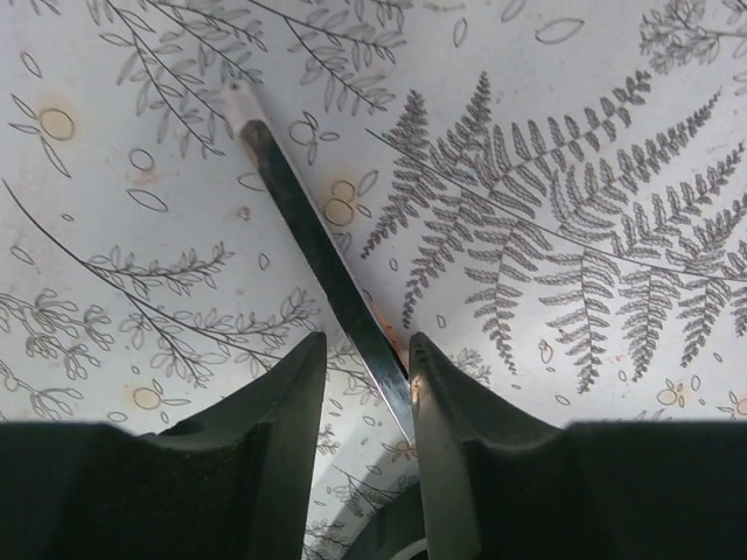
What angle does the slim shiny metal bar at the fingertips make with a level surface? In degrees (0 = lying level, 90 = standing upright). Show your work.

Ends: upper (248, 121); lower (424, 437)
Axis, lower to upper (right, down, forward): x=-0.43, y=-0.83, z=-0.35
Up: x=0.05, y=0.38, z=-0.92
Result: 1°

